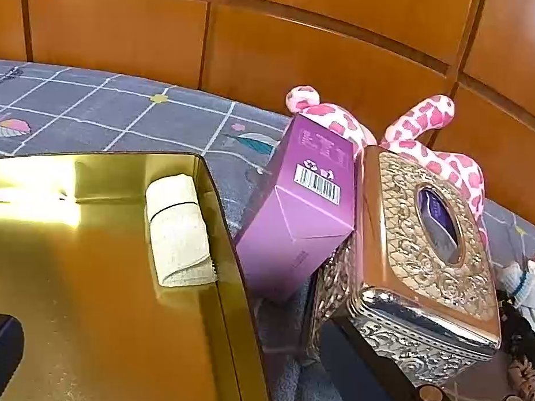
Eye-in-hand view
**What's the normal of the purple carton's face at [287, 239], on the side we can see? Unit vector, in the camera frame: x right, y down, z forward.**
[-0.17, 0.56, -0.81]

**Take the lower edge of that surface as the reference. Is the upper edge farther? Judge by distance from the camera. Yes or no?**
no

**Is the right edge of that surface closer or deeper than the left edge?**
closer

